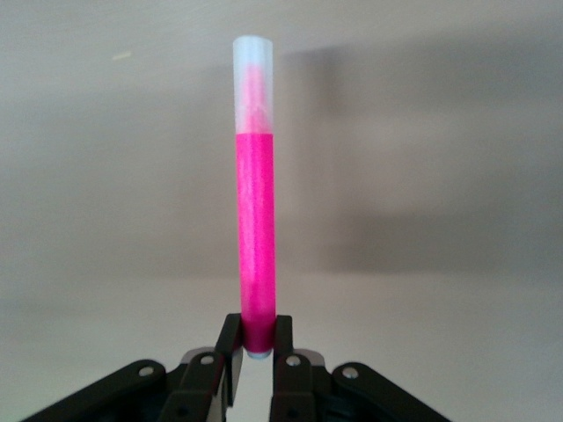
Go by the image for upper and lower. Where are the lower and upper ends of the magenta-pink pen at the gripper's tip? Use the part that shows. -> [260, 358] and [252, 36]
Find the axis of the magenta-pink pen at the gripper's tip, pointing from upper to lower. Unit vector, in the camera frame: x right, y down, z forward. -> (0.01, 0.99, 0.16)
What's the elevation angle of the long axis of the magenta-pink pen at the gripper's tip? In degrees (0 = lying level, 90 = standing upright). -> 17°
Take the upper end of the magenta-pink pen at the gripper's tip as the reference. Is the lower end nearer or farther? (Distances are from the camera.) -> farther
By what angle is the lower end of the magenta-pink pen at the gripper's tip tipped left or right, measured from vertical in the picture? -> right by 2°
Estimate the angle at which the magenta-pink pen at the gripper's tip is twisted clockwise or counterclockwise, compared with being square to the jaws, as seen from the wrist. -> 0°
